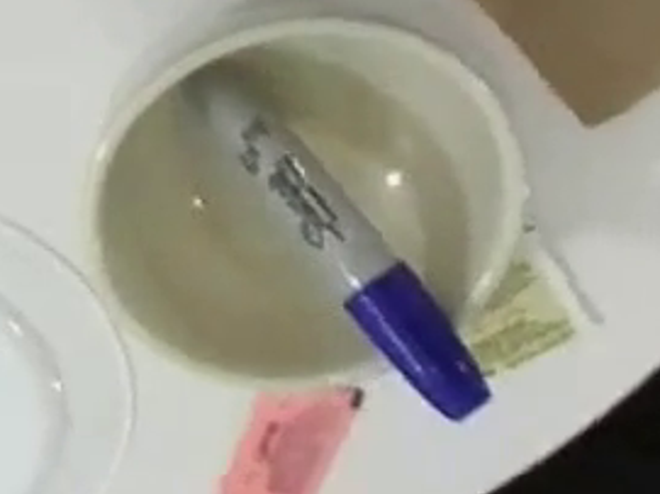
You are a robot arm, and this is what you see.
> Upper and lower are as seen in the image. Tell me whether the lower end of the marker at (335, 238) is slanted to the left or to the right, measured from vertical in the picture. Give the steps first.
Ends: lower (478, 409); upper (197, 73)
Result: Right
